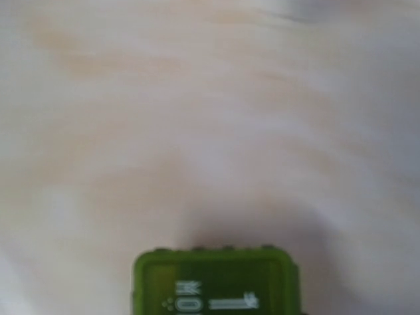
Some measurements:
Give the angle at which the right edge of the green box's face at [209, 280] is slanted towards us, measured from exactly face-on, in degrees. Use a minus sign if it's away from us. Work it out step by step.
Normal (right, down, forward): (-0.11, -0.27, -0.96)
Result: 7

